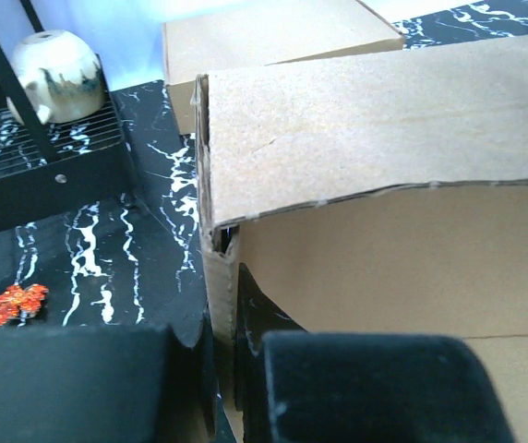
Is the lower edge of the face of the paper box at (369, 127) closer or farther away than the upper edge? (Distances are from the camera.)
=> Closer
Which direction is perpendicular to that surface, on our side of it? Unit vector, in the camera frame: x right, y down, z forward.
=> x=0.00, y=-0.65, z=-0.76
